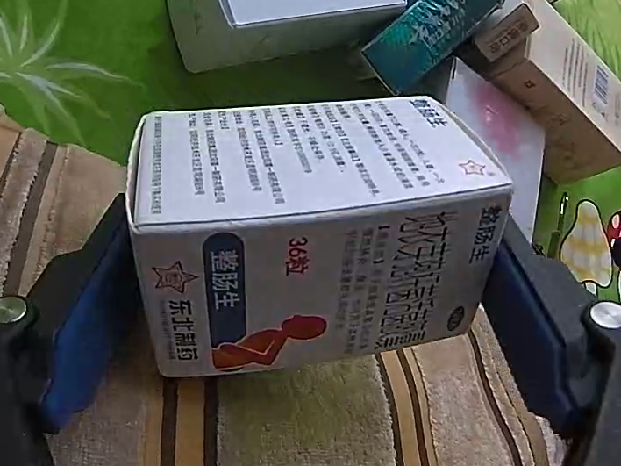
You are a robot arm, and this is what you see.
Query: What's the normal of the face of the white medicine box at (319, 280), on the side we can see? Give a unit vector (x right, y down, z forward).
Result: (0.22, 0.61, -0.76)
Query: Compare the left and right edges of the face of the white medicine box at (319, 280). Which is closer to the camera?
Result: left
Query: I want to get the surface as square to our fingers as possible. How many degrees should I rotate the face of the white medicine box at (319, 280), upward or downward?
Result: turn it up by 5 degrees
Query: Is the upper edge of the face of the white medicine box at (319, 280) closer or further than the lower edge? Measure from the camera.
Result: closer
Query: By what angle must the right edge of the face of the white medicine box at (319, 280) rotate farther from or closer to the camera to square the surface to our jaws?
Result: turn it closer to the camera by 12 degrees
